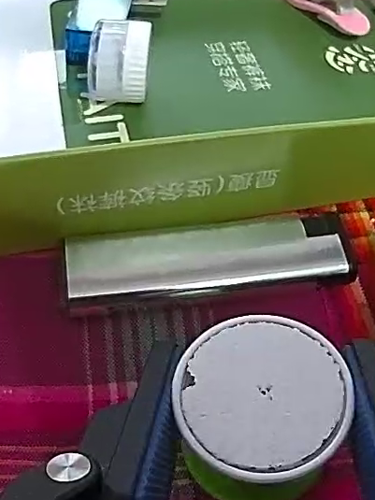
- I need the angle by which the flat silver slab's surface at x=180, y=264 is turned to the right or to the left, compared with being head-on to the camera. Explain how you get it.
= Normal (right, down, forward): [0.08, -0.53, -0.85]
Result: right by 5°
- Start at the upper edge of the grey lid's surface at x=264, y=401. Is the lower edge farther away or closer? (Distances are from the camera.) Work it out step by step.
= Normal (right, down, forward): [-0.04, -0.58, -0.81]
Result: closer
